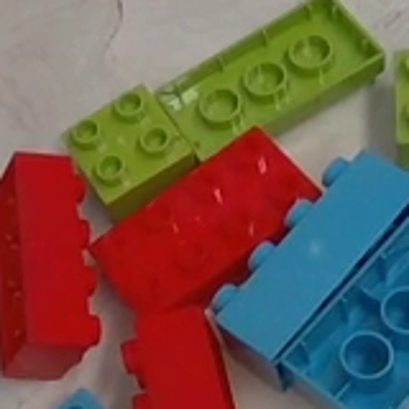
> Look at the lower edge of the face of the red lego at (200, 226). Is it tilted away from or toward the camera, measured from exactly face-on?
Toward
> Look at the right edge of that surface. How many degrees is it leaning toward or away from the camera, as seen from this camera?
11 degrees toward
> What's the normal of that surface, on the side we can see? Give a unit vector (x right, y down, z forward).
[-0.17, -0.46, -0.87]
